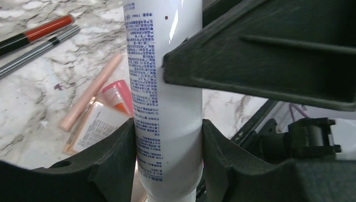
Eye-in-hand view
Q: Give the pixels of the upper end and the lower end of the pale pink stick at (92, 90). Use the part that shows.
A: (120, 53) and (62, 129)
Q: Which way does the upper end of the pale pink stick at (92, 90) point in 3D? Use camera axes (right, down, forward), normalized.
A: (0.34, -0.75, 0.56)
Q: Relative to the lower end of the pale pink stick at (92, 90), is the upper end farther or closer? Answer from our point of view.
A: Farther.
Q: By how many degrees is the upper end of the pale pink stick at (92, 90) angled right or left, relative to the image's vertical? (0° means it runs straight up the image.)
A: 38 deg right.
